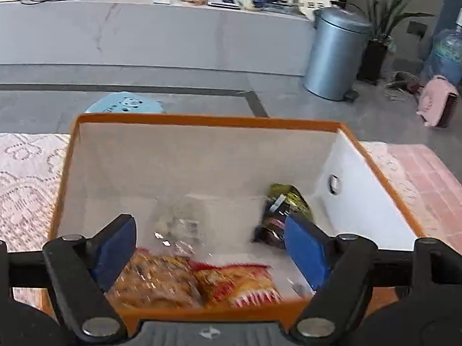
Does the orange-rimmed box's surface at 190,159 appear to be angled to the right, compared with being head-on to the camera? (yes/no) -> yes
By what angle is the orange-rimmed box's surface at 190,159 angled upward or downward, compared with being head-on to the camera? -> down by 37 degrees
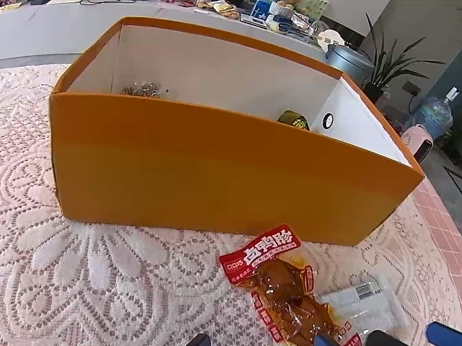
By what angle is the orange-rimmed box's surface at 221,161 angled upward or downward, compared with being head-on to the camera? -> down by 40 degrees
